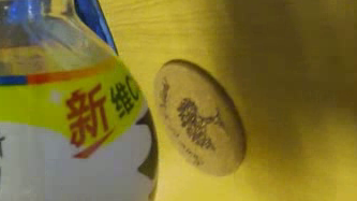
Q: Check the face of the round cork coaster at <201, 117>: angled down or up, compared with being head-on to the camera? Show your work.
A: Normal (right, down, forward): [-0.78, 0.44, -0.45]
Result: down
